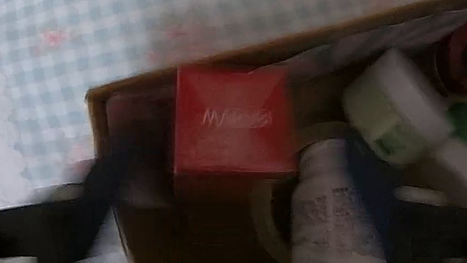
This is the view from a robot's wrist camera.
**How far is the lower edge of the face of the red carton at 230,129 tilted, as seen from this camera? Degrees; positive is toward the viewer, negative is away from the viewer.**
7

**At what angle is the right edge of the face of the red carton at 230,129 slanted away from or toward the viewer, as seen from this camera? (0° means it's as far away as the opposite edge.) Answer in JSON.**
{"direction": "away", "degrees": 6}

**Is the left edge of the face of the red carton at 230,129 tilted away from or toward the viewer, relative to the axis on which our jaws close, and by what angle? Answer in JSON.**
{"direction": "toward", "degrees": 7}

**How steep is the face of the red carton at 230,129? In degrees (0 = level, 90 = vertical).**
9 degrees

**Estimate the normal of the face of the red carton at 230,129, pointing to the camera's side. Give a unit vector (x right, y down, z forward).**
[0.12, -0.12, -0.99]

